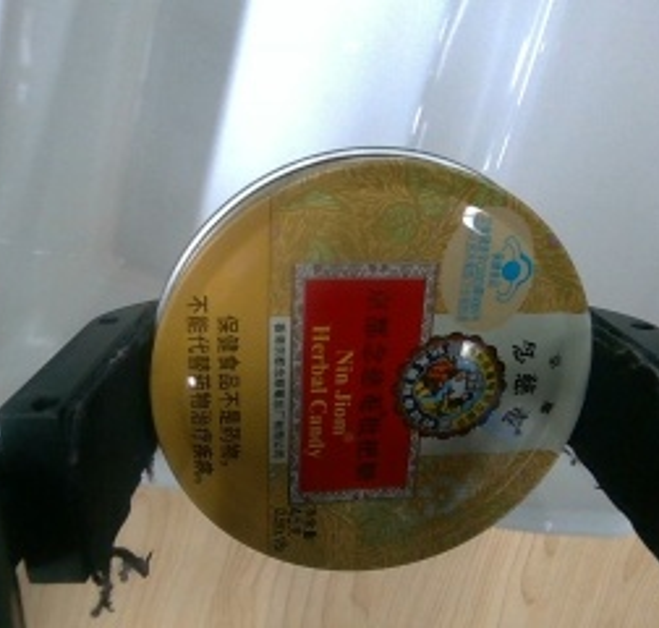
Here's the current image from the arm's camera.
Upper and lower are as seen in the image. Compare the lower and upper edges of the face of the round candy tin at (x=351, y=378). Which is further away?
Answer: The lower edge
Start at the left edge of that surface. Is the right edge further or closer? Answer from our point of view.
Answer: Further
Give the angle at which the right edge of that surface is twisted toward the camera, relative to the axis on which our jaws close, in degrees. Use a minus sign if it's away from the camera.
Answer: -4
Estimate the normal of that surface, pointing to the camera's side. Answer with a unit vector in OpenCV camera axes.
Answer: [0.11, 0.30, -0.95]
